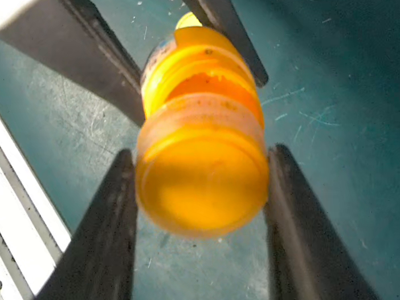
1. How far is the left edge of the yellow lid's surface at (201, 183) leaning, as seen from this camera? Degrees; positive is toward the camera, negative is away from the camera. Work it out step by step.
Normal (right, down, forward): [0.03, 0.57, -0.82]
Result: 2
